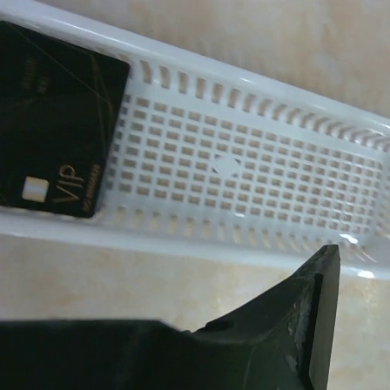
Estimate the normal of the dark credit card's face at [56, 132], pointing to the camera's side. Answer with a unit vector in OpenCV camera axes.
[0.00, 0.08, -1.00]

